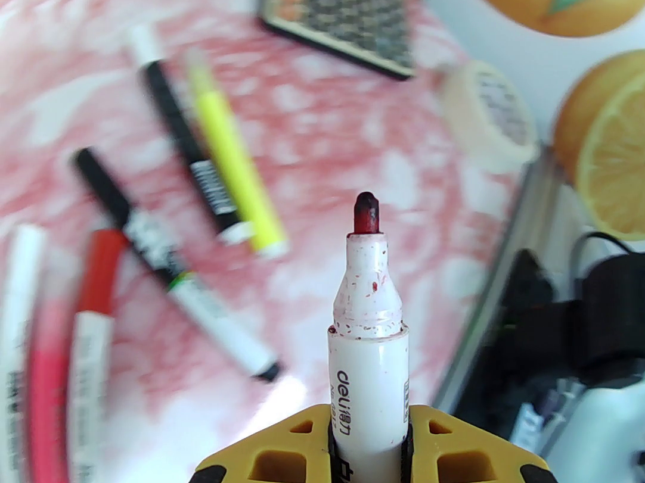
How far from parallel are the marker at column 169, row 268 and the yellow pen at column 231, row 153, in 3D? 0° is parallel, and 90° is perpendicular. 18°
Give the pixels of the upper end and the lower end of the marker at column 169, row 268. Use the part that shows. column 81, row 148 and column 274, row 377
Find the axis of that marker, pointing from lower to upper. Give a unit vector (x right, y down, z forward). (-0.65, -0.74, -0.15)
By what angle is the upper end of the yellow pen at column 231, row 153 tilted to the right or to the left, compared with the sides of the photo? Left by 24°
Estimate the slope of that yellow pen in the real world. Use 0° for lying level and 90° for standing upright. 1°
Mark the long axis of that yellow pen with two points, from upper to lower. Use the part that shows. column 190, row 50 and column 280, row 256
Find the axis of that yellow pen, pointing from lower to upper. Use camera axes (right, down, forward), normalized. (-0.45, -0.89, 0.03)
